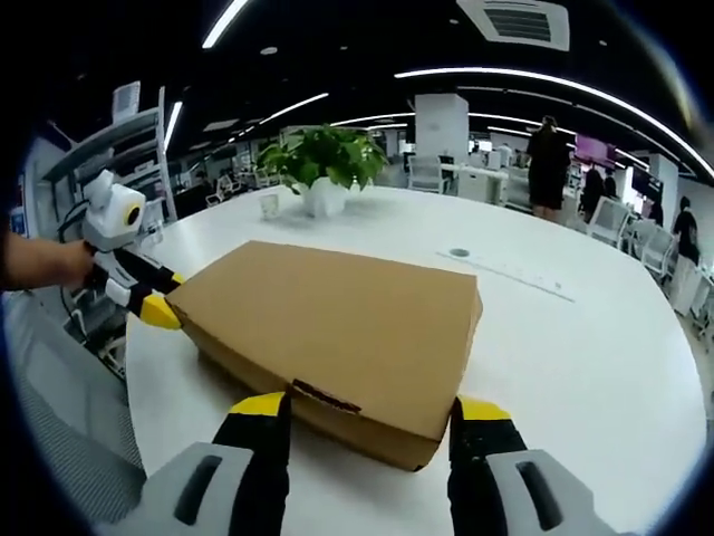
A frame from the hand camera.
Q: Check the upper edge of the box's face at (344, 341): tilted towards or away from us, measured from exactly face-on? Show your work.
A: Normal (right, down, forward): x=-0.10, y=-0.86, z=-0.50
Result: Away.
